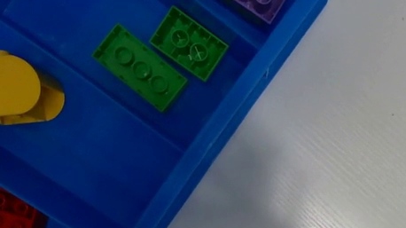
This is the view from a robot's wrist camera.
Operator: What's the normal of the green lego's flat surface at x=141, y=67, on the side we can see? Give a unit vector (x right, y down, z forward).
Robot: (-0.16, -0.14, -0.98)
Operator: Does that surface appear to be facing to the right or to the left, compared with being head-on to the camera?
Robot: left
